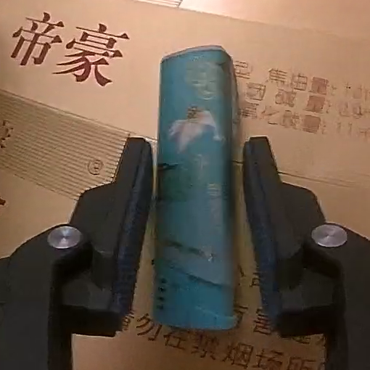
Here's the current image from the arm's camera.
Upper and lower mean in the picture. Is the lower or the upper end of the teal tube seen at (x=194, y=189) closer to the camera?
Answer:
lower
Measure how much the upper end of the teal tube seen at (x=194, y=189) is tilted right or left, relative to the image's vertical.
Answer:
1 degree right
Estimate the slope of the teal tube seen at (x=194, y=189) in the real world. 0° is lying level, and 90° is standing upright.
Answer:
4 degrees
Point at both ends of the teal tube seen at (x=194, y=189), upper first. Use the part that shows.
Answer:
(x=196, y=46) and (x=192, y=329)
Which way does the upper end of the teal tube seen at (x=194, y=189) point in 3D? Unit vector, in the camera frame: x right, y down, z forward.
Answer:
x=0.02, y=-0.98, z=0.19
